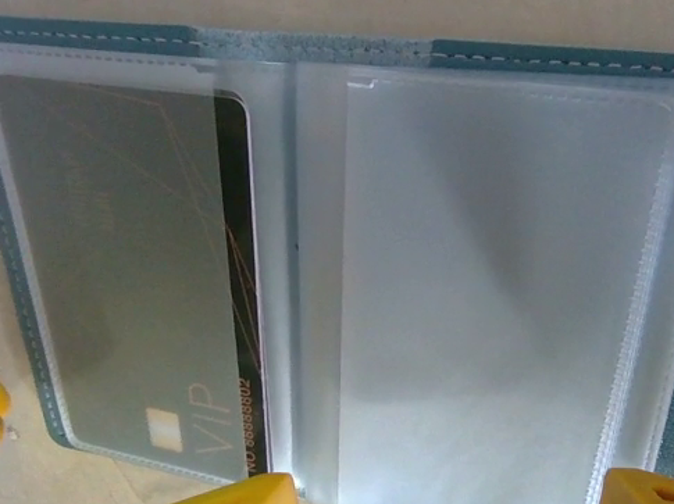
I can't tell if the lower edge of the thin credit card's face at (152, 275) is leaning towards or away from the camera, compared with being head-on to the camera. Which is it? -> Away
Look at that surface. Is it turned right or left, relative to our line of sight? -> Left
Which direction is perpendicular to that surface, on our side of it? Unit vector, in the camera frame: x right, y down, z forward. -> [-0.39, 0.29, -0.88]
